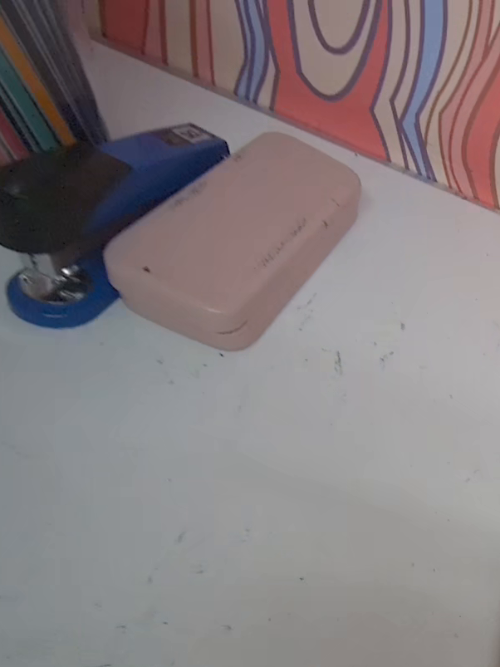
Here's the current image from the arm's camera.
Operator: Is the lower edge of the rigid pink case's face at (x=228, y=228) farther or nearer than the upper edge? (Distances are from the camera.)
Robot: Nearer
